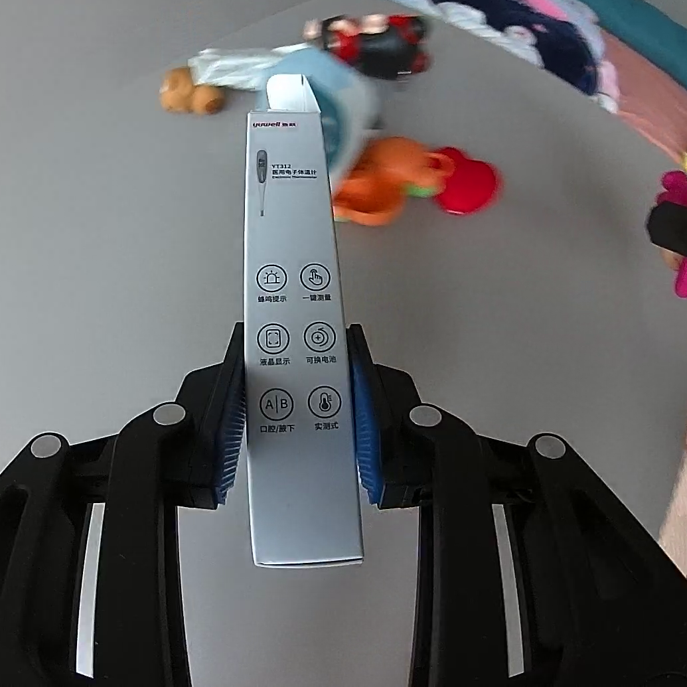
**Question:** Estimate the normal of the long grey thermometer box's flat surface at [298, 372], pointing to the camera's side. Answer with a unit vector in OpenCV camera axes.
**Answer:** x=0.13, y=-0.26, z=-0.96

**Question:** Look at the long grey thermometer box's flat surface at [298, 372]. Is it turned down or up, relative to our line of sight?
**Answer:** up

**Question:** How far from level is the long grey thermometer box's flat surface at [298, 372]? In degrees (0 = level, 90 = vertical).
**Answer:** 6°

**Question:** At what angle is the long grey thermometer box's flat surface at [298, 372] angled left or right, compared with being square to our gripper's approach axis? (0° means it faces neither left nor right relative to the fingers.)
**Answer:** right by 2°

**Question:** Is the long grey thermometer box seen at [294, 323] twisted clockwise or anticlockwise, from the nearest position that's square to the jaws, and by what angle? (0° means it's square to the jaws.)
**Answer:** anticlockwise by 4°

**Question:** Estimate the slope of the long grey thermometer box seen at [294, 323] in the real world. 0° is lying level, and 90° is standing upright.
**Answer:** 6°

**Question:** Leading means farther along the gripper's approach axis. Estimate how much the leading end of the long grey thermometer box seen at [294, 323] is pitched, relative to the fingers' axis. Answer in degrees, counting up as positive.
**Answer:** 47

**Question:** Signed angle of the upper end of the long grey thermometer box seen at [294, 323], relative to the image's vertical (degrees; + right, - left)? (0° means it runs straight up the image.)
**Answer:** -3

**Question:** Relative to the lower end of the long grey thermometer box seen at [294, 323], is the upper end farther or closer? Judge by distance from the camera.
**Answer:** farther

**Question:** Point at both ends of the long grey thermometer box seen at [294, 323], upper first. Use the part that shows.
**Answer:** [284, 76] and [306, 567]

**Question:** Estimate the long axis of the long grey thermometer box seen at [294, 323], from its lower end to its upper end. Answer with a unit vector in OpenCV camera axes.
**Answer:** x=-0.09, y=-0.97, z=0.25

